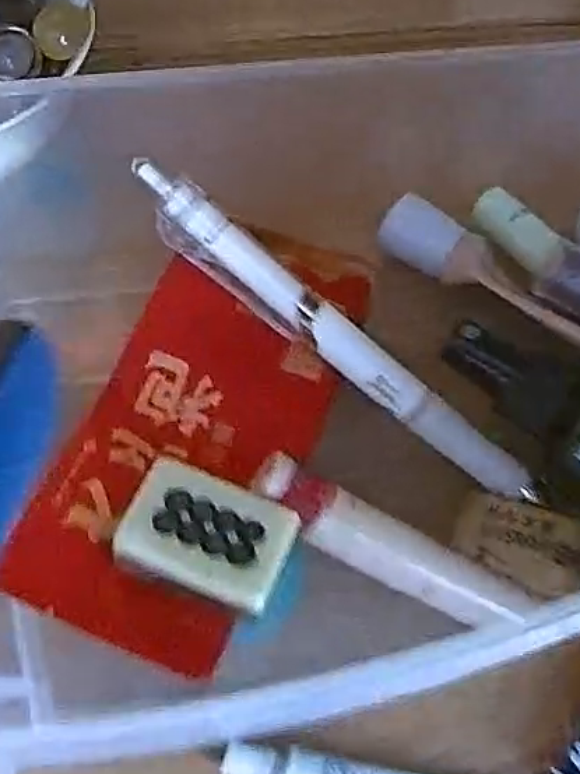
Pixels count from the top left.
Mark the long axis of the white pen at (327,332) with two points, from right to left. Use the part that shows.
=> (525,494) and (135,160)
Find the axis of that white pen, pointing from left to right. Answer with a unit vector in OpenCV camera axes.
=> x=0.75, y=0.64, z=0.18
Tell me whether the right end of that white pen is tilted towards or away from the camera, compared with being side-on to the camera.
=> Away from the camera.
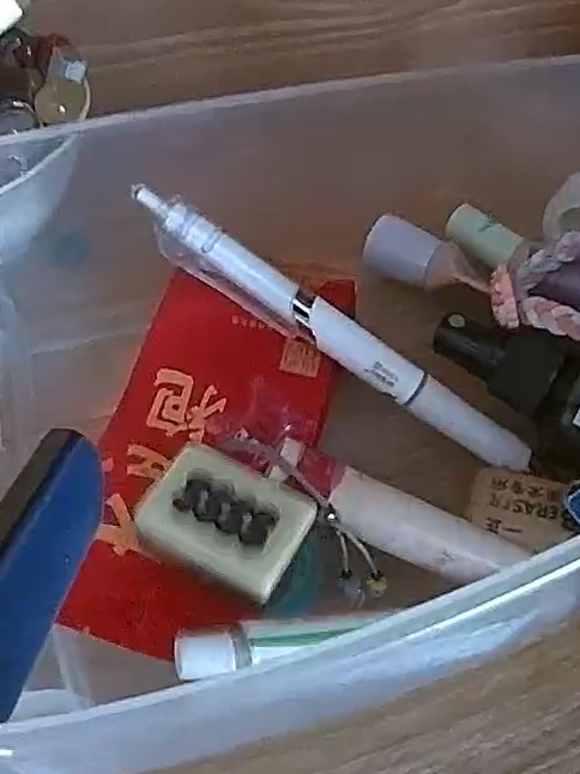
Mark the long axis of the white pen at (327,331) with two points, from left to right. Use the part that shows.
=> (132,189) and (526,467)
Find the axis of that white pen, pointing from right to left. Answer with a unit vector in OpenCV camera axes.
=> x=-0.82, y=-0.57, z=-0.08
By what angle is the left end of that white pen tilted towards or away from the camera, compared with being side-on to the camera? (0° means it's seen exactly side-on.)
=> Towards the camera by 5 degrees.
